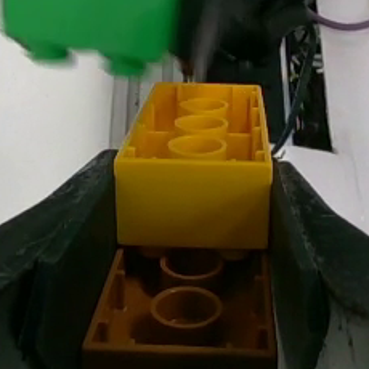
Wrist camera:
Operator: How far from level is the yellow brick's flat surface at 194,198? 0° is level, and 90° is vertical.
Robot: 41 deg
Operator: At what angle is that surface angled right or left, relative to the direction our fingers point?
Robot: 4 deg left
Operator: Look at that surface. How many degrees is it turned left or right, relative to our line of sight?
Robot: 6 deg left
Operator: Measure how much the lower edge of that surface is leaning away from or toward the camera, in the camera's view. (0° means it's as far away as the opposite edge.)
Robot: 20 deg away
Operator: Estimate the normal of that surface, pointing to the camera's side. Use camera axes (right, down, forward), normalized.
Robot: [-0.12, 0.31, -0.94]
